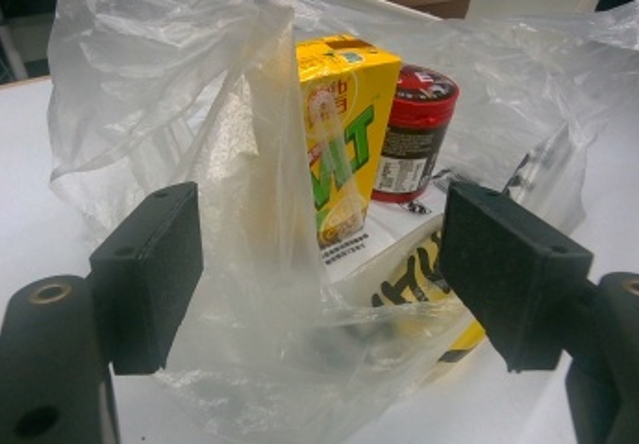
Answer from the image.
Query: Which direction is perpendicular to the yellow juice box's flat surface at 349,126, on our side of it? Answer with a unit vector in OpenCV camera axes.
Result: (0.64, 0.55, -0.53)
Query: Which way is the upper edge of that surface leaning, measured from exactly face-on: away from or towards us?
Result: towards us
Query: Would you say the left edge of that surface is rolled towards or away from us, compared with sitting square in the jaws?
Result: towards us
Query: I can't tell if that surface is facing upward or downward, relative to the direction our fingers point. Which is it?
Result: downward
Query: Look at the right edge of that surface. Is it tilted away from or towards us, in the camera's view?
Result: away from us
